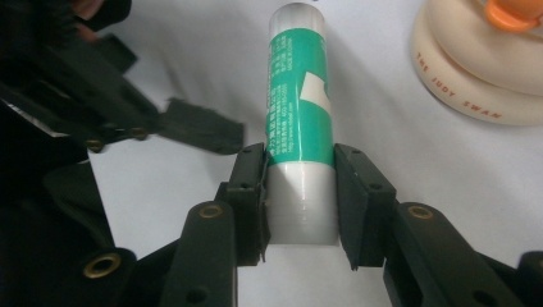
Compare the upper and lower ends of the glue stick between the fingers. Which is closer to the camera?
Lower.

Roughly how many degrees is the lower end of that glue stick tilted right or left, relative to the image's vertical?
Right by 1 degree.

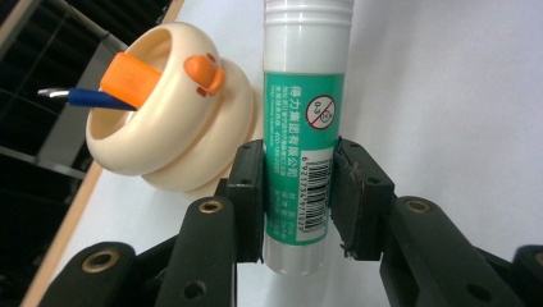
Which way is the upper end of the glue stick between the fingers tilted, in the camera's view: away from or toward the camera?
Toward.

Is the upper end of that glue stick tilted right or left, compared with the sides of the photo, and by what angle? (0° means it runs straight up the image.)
Right by 4 degrees.

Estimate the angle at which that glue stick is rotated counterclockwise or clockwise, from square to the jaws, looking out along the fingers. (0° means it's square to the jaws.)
Clockwise by 2 degrees.

